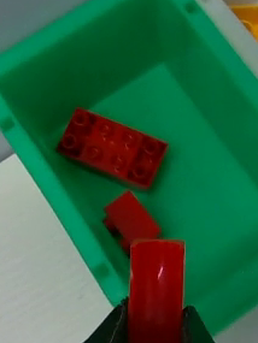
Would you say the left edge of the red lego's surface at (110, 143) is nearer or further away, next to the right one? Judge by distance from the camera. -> further away
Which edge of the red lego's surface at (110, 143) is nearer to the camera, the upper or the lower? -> lower
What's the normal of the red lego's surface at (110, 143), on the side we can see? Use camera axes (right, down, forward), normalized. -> (-0.18, -0.31, -0.93)
